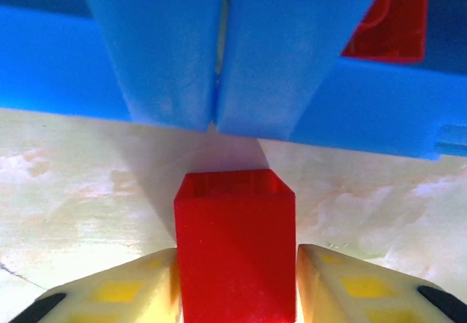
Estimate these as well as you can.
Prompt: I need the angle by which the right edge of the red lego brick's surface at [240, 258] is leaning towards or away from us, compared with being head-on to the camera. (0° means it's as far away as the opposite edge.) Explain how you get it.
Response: Normal (right, down, forward): [0.04, 0.12, -0.99]
Result: Away by 4°

